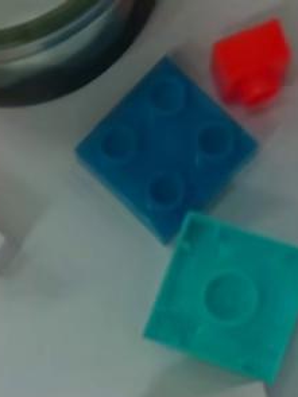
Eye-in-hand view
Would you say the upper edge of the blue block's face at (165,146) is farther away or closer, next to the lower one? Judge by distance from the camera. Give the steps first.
Normal (right, down, forward): (-0.01, -0.21, -0.98)
Result: Farther away.
